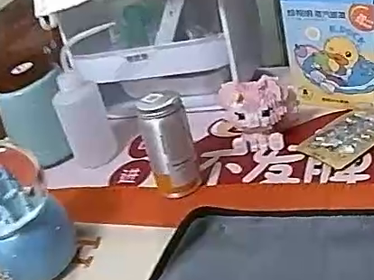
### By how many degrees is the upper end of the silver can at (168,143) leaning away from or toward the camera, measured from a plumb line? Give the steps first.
Ends: upper (156,92); lower (182,195)
Axis, lower to upper (right, down, forward): (-0.22, -0.89, -0.41)
Up: (-0.25, -0.83, -0.51)
Result: Away from the camera by 6°.

